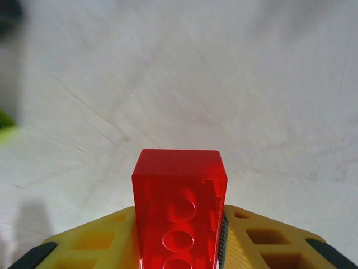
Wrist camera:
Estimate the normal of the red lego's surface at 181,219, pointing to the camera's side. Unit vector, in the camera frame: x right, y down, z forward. x=0.00, y=0.35, z=-0.94
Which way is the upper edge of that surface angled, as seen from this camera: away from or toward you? Toward
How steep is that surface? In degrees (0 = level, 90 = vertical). 6°
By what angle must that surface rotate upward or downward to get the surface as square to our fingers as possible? Turn it 6° down
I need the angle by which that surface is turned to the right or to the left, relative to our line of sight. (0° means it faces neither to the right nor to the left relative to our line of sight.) 1° right
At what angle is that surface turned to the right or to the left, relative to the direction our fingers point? 0°
